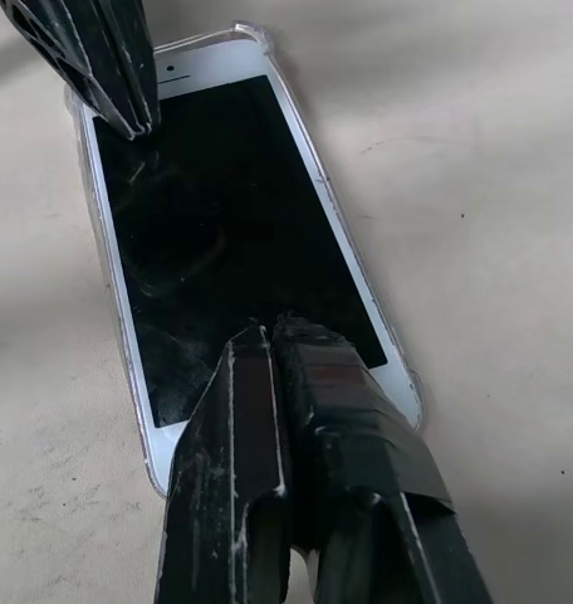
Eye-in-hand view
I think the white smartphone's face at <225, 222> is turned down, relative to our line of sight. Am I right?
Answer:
no
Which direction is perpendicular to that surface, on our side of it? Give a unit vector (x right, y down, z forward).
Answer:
x=0.08, y=-0.33, z=-0.94
